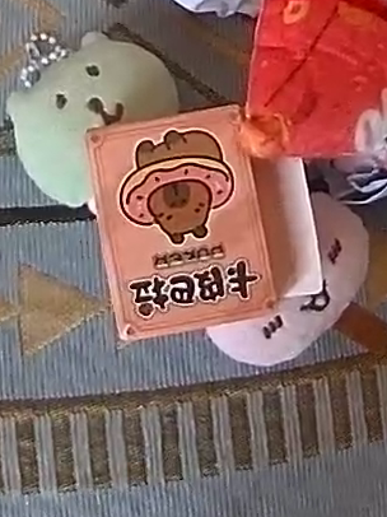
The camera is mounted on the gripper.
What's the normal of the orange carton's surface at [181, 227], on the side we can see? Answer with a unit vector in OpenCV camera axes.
(0.07, 0.10, -0.99)
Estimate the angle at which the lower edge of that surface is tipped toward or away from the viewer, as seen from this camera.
Away from the viewer by 4°
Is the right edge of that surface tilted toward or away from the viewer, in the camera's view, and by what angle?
Away from the viewer by 3°
